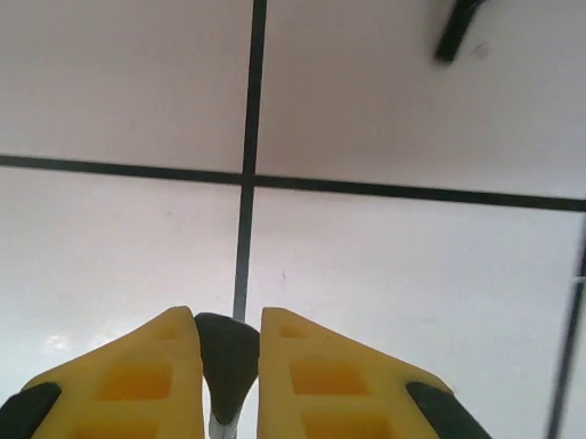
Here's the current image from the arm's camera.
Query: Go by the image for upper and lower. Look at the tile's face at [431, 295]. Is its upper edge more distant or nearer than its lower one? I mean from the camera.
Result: nearer
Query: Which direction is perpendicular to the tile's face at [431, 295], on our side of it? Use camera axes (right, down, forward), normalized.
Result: (0.03, 0.25, -0.97)
